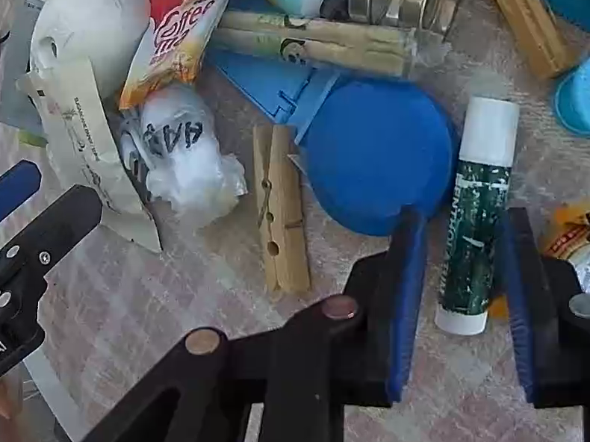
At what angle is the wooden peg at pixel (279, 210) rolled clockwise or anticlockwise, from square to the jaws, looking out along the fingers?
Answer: 5° anticlockwise.
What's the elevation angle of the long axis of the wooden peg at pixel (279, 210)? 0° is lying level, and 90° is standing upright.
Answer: 2°.
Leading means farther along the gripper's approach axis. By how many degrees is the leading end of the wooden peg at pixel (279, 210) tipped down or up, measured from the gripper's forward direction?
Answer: 69° up.
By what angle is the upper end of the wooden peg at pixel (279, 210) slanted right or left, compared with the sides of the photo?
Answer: 5° left.
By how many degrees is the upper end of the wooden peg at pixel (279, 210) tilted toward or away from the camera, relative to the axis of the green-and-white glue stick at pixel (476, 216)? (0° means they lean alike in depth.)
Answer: 7° away.
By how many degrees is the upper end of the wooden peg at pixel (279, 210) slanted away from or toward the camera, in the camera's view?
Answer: 6° toward.
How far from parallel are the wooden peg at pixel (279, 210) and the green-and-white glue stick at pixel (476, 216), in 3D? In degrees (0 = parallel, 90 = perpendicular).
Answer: 13°.
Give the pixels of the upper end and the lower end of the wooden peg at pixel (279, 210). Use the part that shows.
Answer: (273, 123) and (290, 296)
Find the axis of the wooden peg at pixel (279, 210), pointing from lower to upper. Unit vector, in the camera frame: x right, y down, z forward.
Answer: x=-0.08, y=-0.99, z=-0.13
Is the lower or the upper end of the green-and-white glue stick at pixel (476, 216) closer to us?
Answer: Upper.
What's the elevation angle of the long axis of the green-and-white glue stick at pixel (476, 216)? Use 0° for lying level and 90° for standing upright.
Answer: 1°.
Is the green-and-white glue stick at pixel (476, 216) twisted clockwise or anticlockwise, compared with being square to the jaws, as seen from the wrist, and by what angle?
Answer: 9° clockwise.
